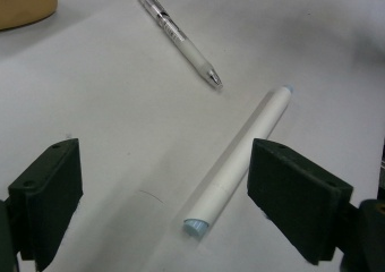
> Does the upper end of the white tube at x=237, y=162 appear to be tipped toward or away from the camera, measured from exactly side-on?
Away from the camera
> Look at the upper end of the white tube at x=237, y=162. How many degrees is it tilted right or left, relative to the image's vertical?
33° right
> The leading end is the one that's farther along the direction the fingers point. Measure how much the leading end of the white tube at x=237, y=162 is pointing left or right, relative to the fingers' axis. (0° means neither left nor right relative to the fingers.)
41° right
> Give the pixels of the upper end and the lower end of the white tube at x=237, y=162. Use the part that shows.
x=285, y=85 and x=190, y=234
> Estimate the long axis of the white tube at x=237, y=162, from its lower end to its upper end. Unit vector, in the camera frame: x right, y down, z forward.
(0.49, -0.57, 0.66)
